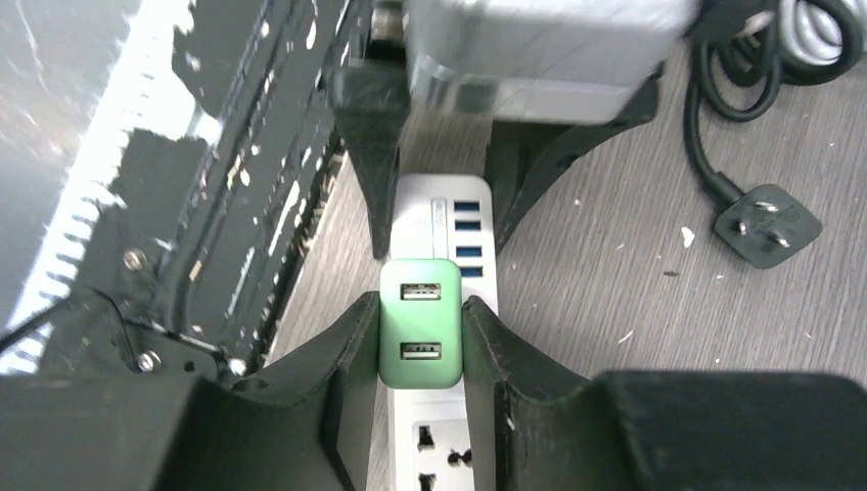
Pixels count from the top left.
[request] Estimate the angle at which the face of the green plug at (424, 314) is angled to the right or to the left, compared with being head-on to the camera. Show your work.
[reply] Normal (right, down, forward): [0.04, -0.22, -0.97]
Result: 1° right
